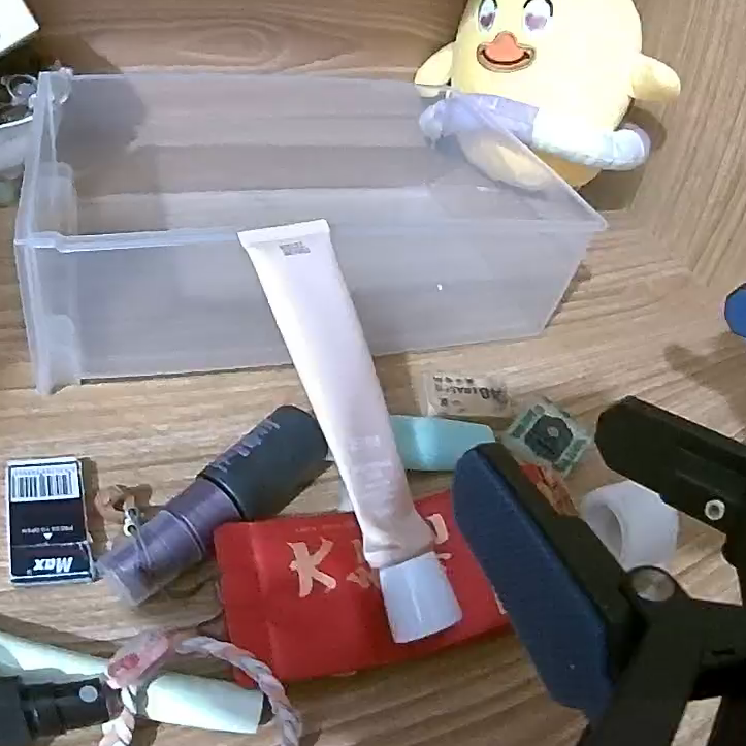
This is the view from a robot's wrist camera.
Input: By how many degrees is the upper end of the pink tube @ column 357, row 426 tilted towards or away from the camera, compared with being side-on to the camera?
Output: 15° away from the camera
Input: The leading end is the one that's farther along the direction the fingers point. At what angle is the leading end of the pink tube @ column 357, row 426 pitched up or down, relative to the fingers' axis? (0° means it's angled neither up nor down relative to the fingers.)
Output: 42° up
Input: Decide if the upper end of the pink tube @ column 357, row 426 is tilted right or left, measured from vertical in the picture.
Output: left
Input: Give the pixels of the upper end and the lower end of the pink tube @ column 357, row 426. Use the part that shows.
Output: column 276, row 217 and column 427, row 636
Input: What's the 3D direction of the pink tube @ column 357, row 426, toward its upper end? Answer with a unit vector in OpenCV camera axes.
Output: x=-0.36, y=-0.89, z=0.29
